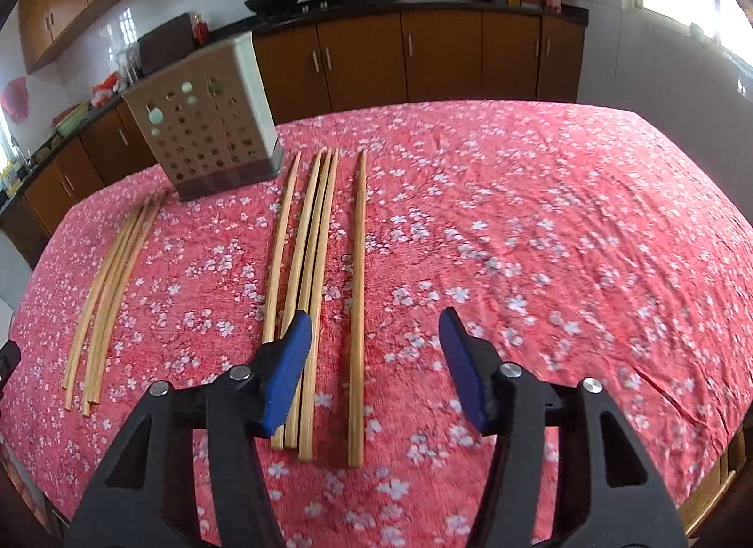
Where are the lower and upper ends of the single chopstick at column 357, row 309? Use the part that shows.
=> column 355, row 466 and column 363, row 150
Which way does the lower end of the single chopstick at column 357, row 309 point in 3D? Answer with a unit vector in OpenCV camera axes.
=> [0.02, 0.80, -0.60]
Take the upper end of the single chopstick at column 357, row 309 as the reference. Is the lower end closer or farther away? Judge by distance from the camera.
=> closer
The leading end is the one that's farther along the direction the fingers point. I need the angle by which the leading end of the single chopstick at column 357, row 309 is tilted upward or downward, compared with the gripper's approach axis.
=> 32° upward
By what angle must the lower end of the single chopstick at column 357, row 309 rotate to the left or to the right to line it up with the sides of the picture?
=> turn it 1° to the right
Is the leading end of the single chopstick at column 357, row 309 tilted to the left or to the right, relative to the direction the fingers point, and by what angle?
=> 1° to the left
